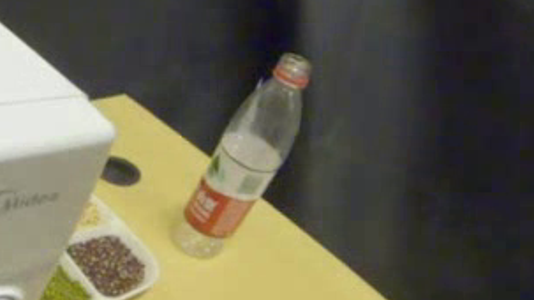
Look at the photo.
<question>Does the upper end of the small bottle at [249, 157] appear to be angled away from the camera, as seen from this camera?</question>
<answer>Nope</answer>
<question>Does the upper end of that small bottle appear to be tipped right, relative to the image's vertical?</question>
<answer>Yep</answer>
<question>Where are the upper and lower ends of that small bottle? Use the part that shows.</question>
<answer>[299, 55] and [186, 253]</answer>
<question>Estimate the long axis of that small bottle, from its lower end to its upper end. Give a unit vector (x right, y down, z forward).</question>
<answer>[0.44, -0.82, -0.37]</answer>
